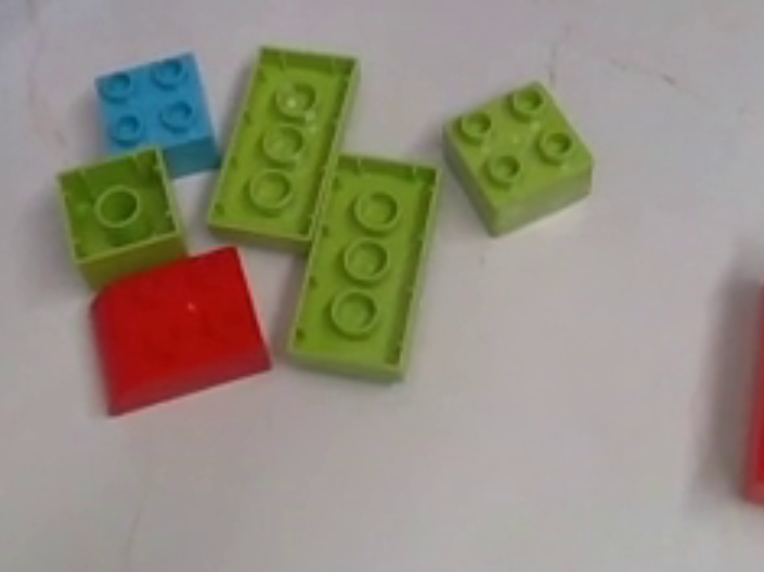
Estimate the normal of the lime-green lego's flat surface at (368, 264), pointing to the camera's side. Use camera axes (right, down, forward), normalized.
[-0.08, -0.43, -0.90]
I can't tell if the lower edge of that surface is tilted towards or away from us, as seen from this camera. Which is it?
Towards
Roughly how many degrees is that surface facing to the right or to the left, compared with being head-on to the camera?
Left by 6 degrees
